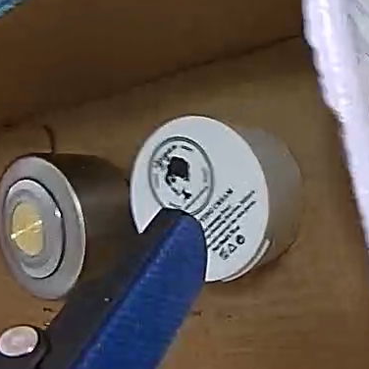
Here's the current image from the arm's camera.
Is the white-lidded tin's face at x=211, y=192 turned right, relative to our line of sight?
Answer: no
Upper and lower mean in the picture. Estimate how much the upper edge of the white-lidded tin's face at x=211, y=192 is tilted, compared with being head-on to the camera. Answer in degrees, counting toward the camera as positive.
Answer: 4
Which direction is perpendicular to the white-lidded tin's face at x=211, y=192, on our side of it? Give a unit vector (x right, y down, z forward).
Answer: (-0.49, 0.04, -0.87)
